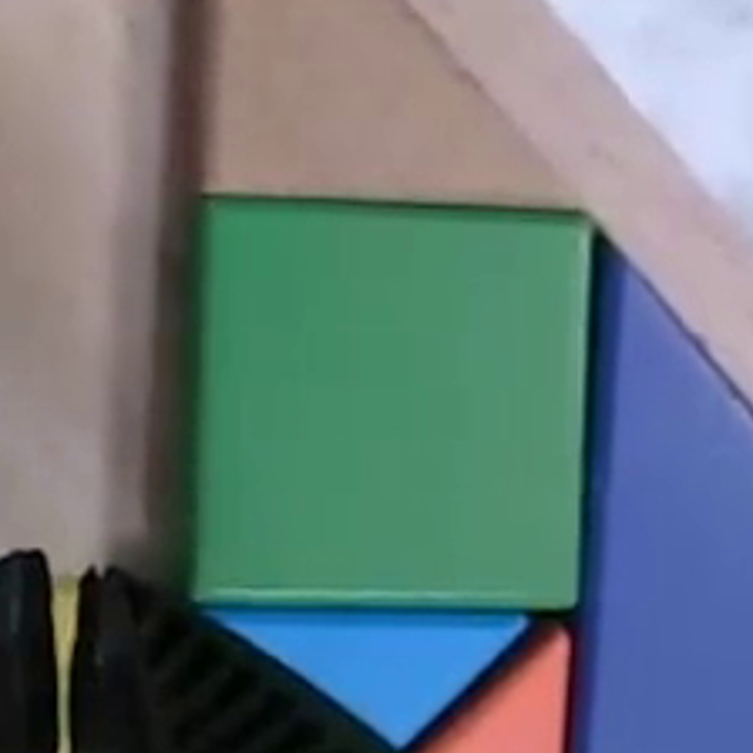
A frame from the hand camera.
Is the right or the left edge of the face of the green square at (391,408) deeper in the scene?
The right edge.
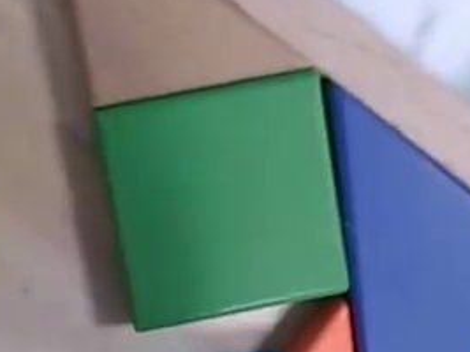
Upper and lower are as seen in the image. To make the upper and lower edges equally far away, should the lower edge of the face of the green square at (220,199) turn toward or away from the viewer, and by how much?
Turn it 3° toward the viewer.
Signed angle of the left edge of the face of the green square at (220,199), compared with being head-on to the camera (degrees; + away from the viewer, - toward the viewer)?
-7
